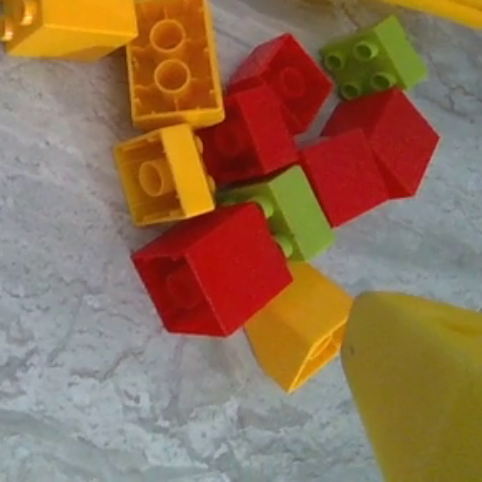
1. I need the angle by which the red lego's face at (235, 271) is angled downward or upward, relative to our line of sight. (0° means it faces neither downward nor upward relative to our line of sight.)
5° up
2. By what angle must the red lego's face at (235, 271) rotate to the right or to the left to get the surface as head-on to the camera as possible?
Turn it 42° left
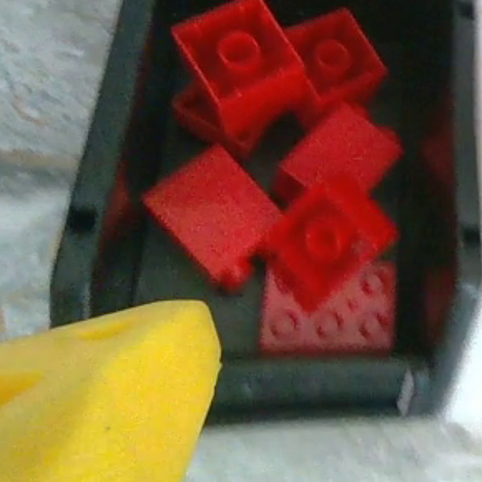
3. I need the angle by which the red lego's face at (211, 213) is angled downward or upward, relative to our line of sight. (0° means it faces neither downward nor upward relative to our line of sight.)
14° up
